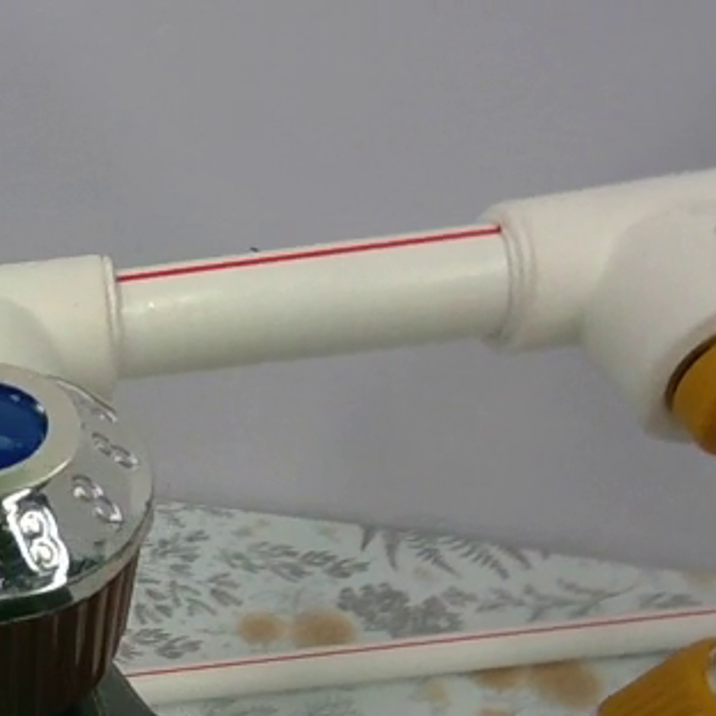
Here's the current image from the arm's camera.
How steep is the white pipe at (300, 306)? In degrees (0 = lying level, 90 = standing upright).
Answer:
1 degree
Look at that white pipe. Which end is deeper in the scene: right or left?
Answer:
the right end
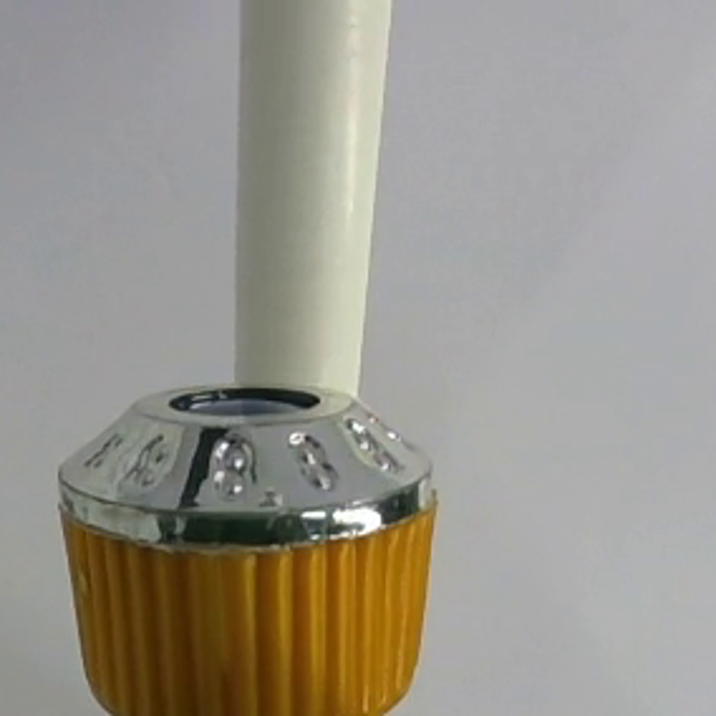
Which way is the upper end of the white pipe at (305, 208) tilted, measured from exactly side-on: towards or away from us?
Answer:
towards us
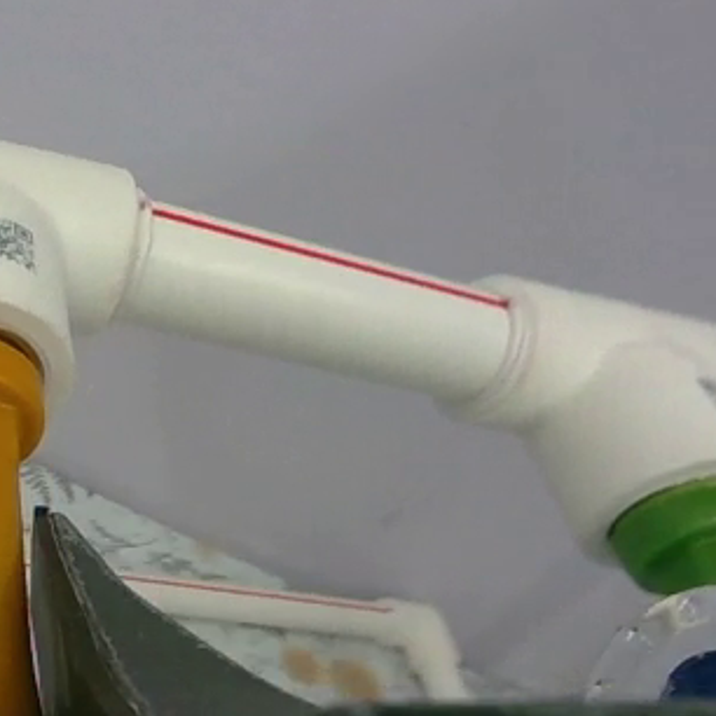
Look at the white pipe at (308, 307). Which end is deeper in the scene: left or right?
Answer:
the right end
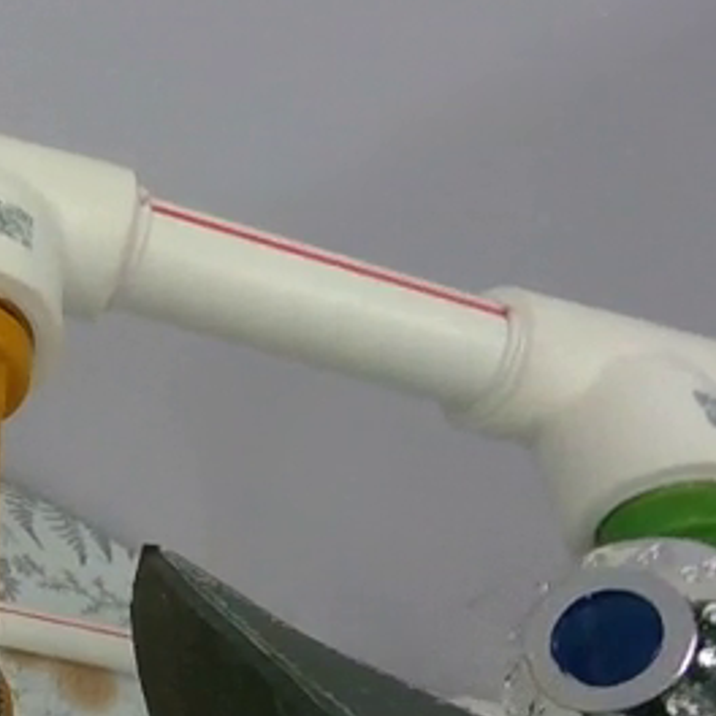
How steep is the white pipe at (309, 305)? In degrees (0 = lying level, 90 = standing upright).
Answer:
0 degrees
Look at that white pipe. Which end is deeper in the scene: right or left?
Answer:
the right end
